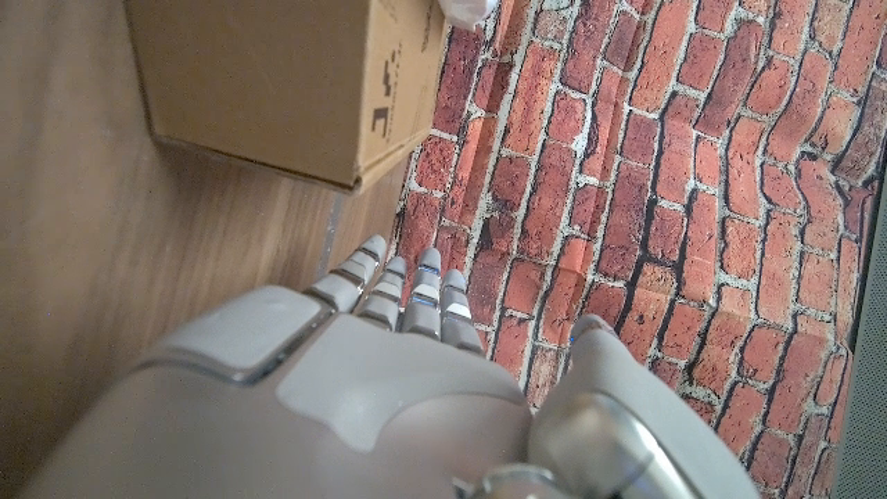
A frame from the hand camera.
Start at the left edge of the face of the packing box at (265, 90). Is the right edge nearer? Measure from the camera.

yes

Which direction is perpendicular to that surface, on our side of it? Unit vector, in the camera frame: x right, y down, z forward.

[-0.11, 0.40, -0.91]

